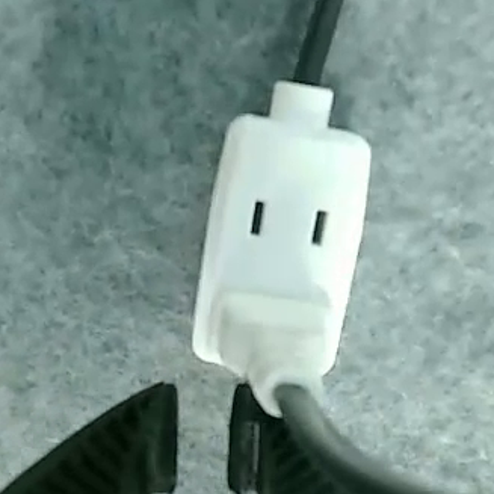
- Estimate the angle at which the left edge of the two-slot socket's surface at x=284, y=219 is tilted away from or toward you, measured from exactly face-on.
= 6 deg toward me
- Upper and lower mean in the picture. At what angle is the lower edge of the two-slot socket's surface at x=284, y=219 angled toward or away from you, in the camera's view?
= 7 deg away from me
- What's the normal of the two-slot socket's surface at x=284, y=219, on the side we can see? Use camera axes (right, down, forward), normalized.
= (0.05, 0.16, -0.99)
